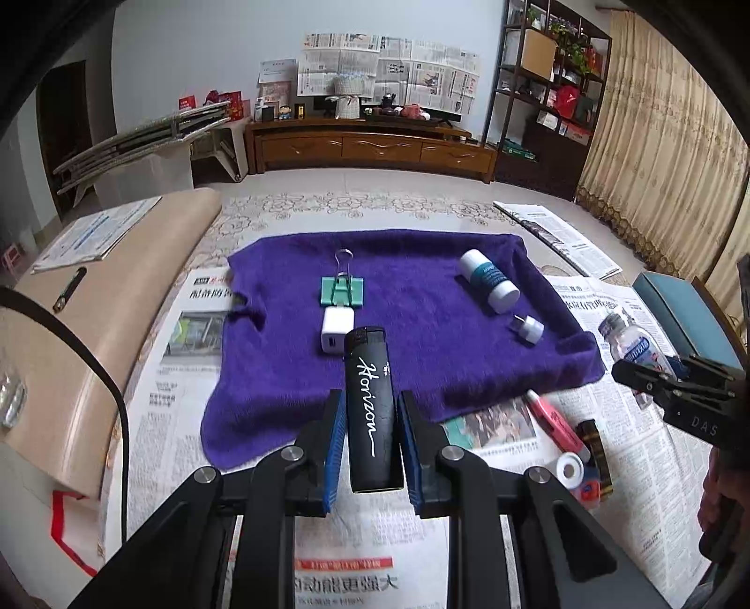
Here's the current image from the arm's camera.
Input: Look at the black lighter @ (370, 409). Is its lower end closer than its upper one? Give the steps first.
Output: Ends: lower (375, 491); upper (365, 326)
Axis, upper to lower (right, down, forward): x=0.07, y=0.81, z=-0.58
Result: Yes.
